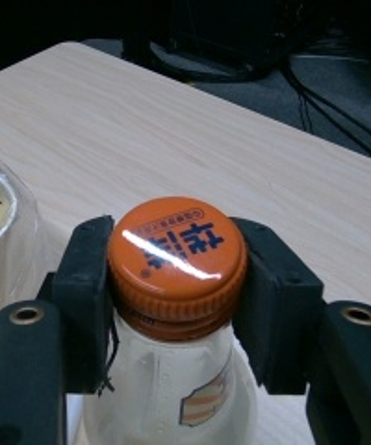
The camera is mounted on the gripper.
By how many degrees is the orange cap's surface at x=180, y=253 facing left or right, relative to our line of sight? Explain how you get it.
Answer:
Normal (right, down, forward): x=0.08, y=-0.72, z=-0.69
Result: right by 6°
